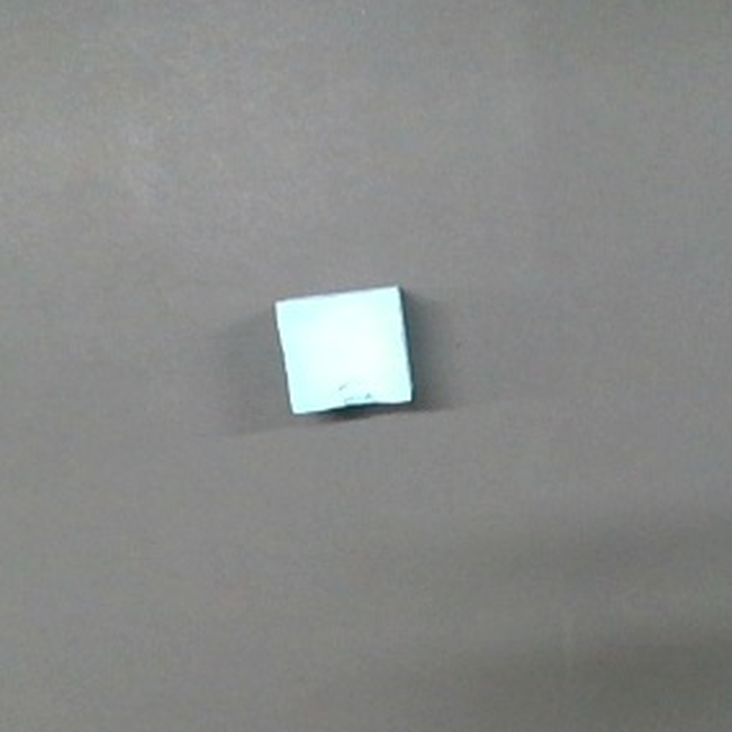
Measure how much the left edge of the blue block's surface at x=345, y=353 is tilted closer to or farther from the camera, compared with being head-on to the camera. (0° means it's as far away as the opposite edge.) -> 6 degrees farther
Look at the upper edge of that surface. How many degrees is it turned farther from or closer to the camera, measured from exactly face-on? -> 3 degrees closer
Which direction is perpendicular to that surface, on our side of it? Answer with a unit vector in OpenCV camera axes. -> [-0.08, 0.06, -0.99]
